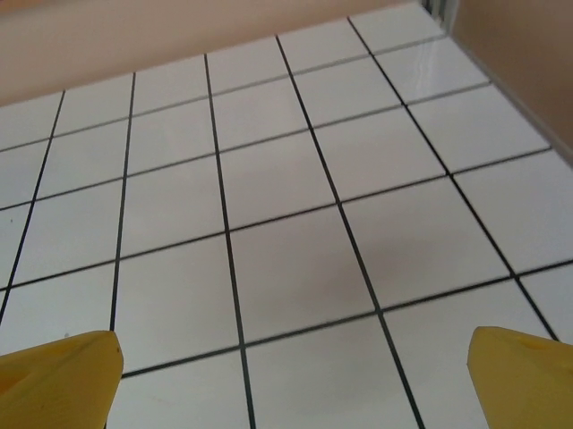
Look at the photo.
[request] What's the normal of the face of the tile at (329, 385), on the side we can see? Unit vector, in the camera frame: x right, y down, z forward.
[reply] (-0.15, -0.57, -0.81)
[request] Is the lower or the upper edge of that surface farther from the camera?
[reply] the upper edge
